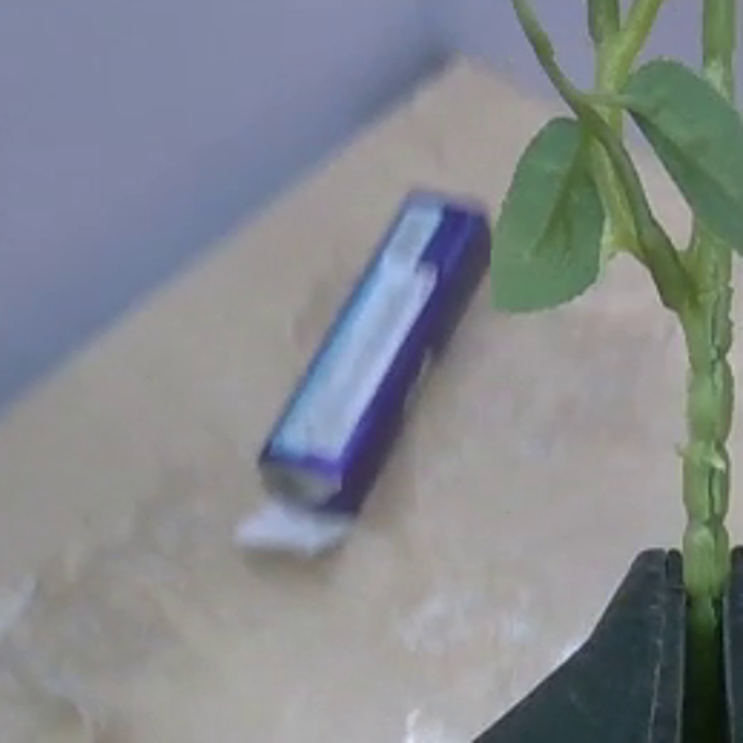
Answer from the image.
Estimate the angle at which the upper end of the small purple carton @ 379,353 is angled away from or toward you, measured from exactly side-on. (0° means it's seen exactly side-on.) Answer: away by 29 deg
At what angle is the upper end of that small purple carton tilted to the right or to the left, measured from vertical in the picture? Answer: right by 28 deg
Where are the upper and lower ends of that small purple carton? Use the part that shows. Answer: 460,198 and 298,510
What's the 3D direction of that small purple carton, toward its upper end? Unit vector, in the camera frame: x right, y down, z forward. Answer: (0.40, -0.79, 0.46)
